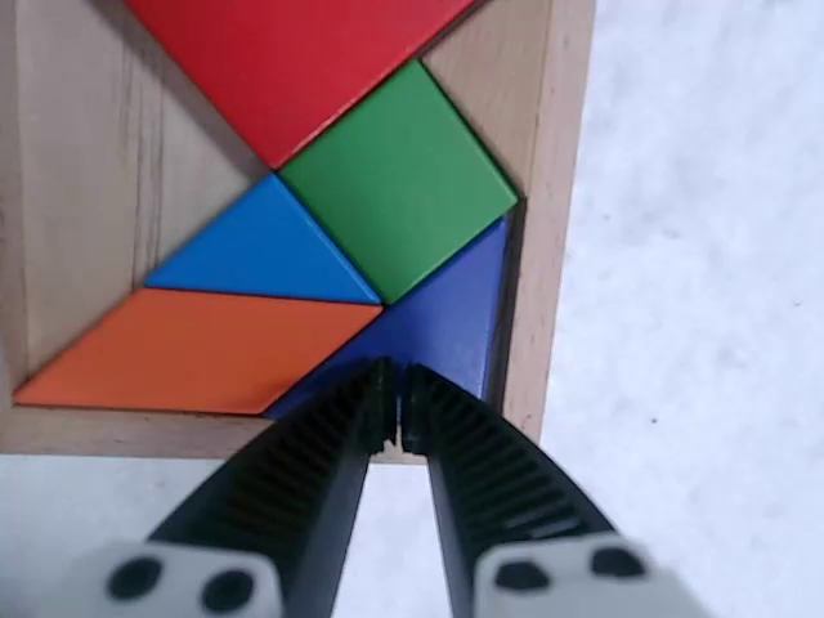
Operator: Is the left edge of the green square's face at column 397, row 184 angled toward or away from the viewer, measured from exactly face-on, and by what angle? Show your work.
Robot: Normal (right, down, forward): (0.09, 0.18, -0.98)
Result: 4° toward the viewer
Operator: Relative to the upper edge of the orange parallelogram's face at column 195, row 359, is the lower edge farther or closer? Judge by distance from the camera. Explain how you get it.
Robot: Normal (right, down, forward): (0.09, 0.20, -0.98)
Result: farther
